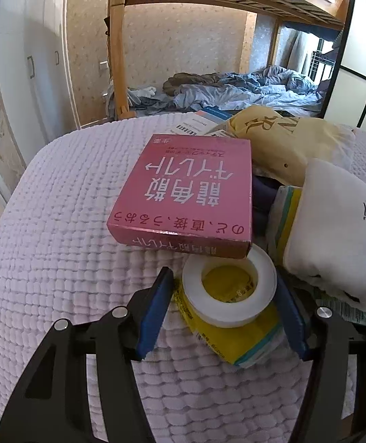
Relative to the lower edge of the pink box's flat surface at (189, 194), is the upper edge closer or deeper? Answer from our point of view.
deeper
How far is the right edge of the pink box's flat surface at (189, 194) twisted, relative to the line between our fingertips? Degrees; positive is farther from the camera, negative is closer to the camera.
1
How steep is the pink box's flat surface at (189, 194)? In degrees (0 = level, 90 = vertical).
3 degrees
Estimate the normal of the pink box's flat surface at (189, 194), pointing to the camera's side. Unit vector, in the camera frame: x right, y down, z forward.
(-0.10, -0.59, -0.80)
